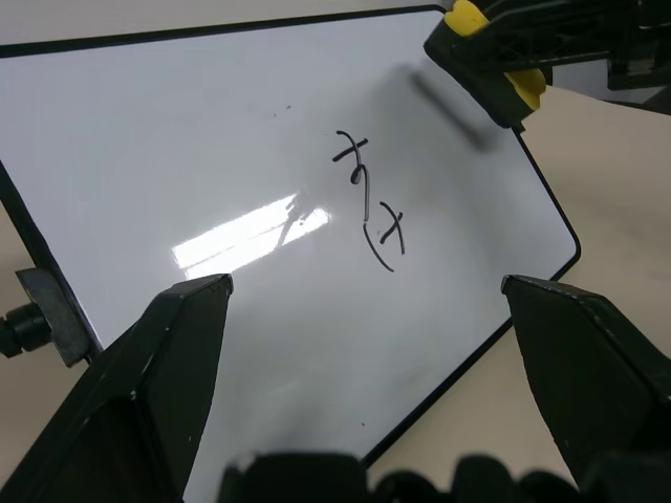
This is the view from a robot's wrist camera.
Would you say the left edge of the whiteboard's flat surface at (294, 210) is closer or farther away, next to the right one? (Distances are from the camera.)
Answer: closer
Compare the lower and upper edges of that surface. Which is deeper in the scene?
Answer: the upper edge
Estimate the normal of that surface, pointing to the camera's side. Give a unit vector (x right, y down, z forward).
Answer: x=0.47, y=-0.29, z=-0.84
